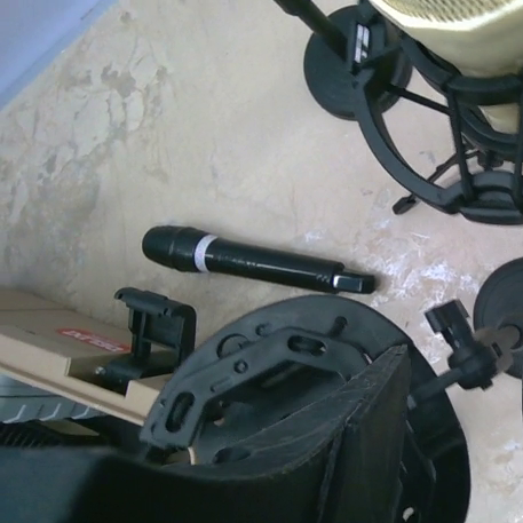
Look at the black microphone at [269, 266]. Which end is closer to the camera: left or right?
right

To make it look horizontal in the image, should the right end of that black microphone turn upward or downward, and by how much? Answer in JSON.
{"turn": "up", "degrees": 11}

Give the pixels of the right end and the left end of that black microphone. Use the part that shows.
[375, 287] and [142, 240]

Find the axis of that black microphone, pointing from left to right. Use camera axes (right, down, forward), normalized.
(0.84, 0.18, -0.51)

